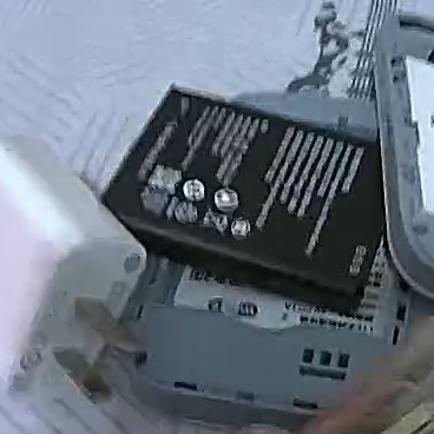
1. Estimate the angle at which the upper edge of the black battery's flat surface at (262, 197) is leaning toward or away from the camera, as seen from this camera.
away from the camera by 42°
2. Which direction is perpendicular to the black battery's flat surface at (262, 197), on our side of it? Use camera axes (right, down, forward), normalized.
x=0.05, y=-0.65, z=-0.76
